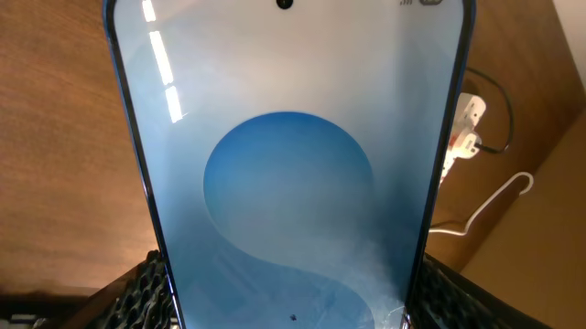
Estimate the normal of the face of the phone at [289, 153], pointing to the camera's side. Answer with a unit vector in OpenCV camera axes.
(-0.02, 0.38, -0.93)

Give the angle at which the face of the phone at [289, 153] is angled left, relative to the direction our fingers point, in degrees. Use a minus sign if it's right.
1

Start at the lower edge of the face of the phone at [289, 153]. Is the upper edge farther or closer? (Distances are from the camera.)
Closer

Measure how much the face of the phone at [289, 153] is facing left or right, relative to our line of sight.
2° left

